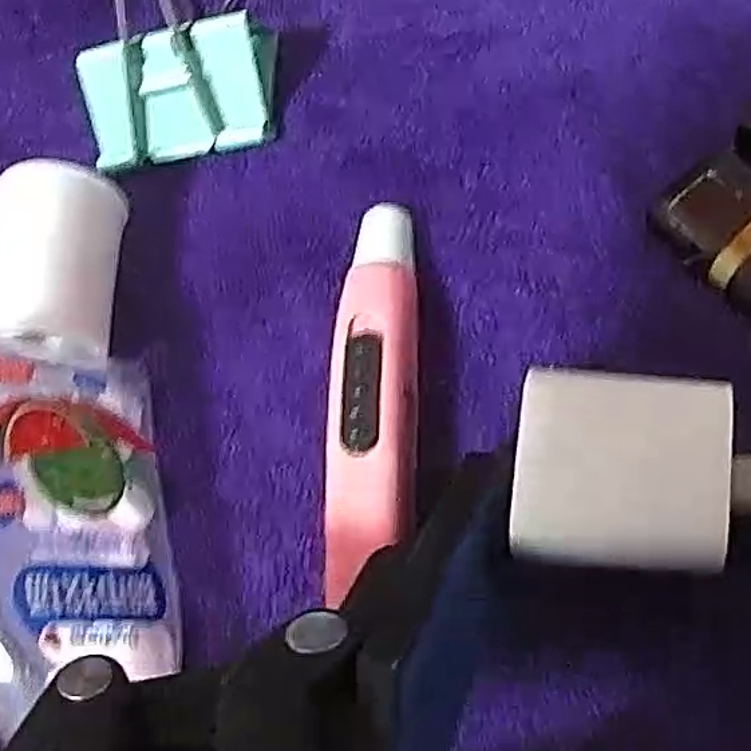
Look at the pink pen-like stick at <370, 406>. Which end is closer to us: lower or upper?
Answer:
lower
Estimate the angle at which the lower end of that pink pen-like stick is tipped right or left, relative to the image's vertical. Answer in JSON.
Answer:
{"direction": "left", "degrees": 5}
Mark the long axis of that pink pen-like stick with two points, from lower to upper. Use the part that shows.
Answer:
<359, 608> and <394, 205>
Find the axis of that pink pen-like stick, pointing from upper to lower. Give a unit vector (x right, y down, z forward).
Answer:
x=-0.10, y=0.94, z=-0.32
